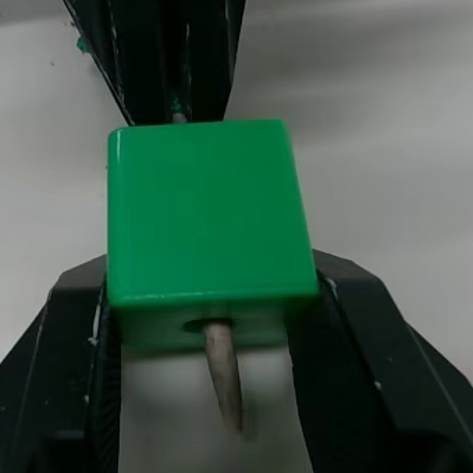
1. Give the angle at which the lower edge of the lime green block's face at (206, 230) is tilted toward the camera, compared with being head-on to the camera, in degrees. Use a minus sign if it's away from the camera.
25
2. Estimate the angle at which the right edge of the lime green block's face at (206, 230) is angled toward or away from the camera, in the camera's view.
away by 3 deg
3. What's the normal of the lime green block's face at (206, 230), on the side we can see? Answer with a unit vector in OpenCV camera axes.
[0.10, -0.41, -0.91]
